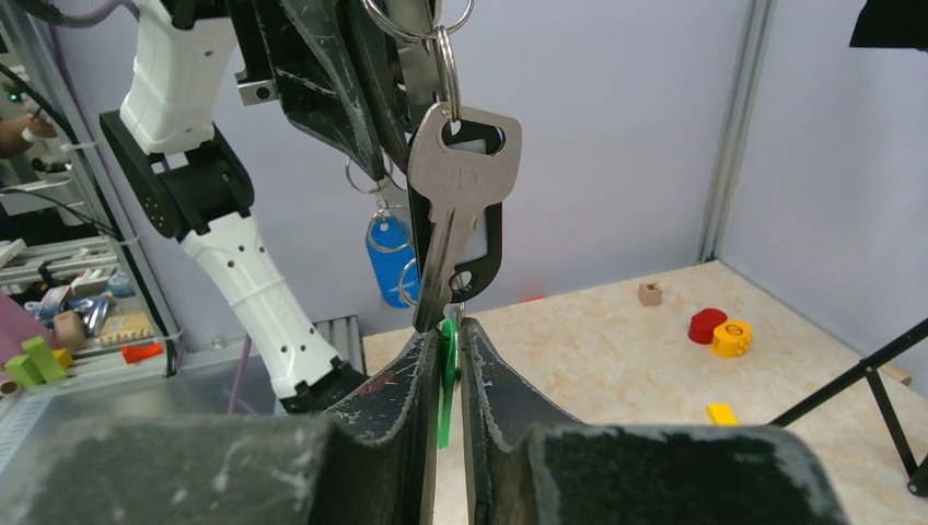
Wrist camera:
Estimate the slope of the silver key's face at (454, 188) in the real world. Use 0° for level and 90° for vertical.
89 degrees
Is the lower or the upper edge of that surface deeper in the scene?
The lower edge
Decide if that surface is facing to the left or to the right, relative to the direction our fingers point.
To the right
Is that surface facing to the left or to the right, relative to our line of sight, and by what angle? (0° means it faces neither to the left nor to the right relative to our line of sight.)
To the right by 12 degrees
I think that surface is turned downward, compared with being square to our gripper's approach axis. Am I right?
No
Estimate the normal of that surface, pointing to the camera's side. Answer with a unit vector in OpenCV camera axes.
[0.21, 0.48, -0.85]
